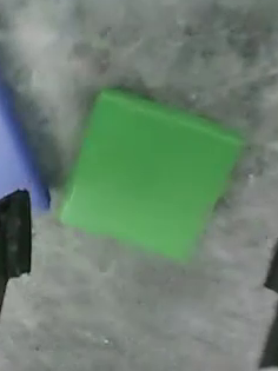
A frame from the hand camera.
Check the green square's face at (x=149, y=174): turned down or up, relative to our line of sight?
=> down
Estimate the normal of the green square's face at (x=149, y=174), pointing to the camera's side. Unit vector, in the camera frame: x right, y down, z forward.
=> [0.08, 0.43, -0.90]
